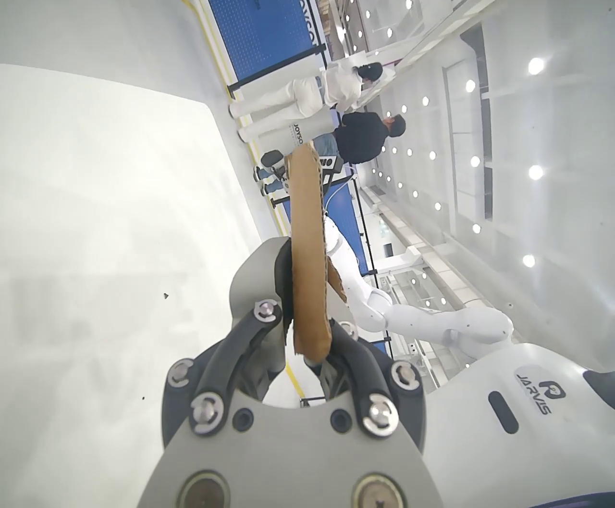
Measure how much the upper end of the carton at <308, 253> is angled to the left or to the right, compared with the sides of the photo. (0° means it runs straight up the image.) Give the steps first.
Ends: upper <304, 142>; lower <312, 363>
Result: 2 degrees left
